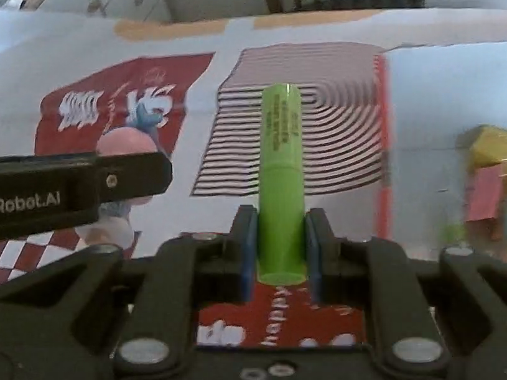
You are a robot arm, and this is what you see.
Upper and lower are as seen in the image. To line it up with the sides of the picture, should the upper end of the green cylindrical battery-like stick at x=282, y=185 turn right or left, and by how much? Turn it 2 degrees left.
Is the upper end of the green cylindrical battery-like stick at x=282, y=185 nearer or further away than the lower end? Further away.
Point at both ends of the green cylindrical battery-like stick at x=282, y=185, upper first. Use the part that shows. x=285, y=83 and x=278, y=286
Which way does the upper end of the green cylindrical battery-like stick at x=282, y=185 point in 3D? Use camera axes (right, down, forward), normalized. (0.06, -0.87, 0.49)
